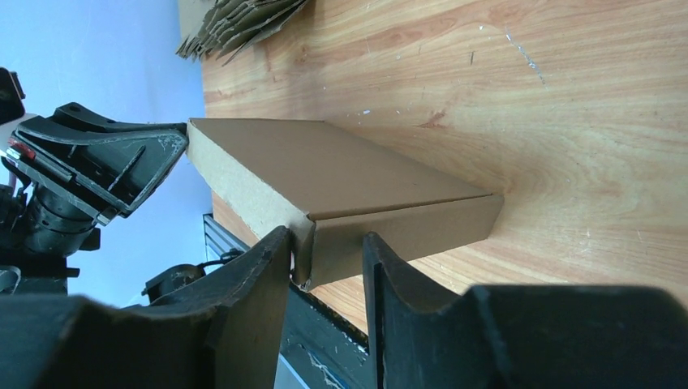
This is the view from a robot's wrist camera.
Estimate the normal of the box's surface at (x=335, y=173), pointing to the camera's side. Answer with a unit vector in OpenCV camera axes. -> [0.14, -0.92, -0.36]
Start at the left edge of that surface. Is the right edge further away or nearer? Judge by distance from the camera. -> further away
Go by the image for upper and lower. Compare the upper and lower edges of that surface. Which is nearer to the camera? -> lower
